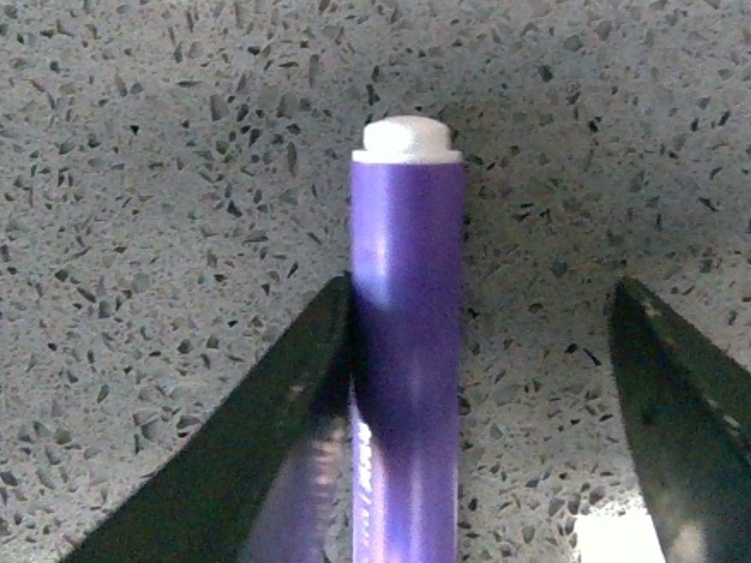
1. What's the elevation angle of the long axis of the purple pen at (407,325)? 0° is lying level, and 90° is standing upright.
2 degrees.
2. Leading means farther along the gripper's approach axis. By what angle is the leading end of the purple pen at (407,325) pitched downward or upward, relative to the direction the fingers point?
64 degrees upward.
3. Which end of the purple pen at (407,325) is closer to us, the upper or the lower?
The upper end.
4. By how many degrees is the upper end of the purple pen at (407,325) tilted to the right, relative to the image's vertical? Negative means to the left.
1
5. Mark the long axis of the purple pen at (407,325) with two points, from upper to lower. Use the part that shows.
(410,117) and (404,562)
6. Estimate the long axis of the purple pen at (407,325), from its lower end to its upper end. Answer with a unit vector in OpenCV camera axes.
x=0.01, y=-0.97, z=-0.24
